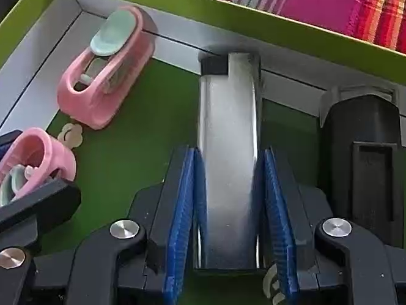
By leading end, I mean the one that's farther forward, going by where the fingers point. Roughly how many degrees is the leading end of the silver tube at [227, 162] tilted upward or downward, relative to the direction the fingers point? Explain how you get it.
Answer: Ends: upper [228, 51]; lower [226, 273]
Axis, lower to upper (right, down, forward): (0.03, -0.98, 0.20)
Fingers: (0.05, -0.48, 0.88)
Result: 50 deg up
